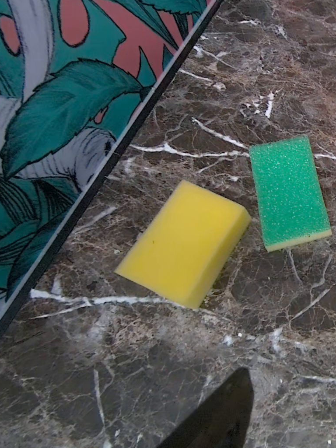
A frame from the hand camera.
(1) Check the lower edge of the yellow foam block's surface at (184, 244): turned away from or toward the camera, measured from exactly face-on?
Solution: Toward
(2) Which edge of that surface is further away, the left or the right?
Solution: Left
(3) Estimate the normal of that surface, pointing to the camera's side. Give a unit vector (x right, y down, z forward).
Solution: x=-0.42, y=-0.39, z=-0.82
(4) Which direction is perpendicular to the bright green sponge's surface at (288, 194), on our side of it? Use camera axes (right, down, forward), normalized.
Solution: x=-0.42, y=-0.38, z=-0.82
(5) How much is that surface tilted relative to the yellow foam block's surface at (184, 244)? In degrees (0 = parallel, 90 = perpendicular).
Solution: 0 degrees
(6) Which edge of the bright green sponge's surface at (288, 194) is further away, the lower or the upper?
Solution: Upper
